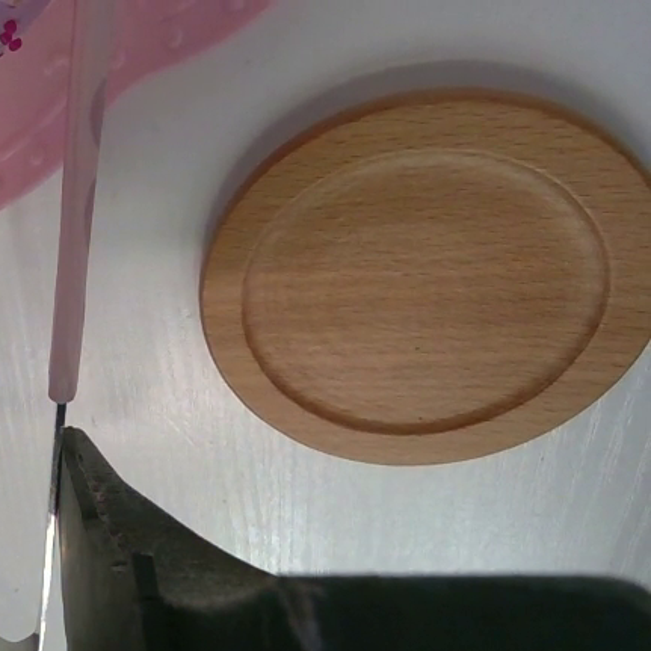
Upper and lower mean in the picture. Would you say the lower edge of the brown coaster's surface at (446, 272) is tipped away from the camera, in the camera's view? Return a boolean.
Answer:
true
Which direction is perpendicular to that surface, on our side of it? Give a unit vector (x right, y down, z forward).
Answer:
(0.02, 0.47, -0.89)
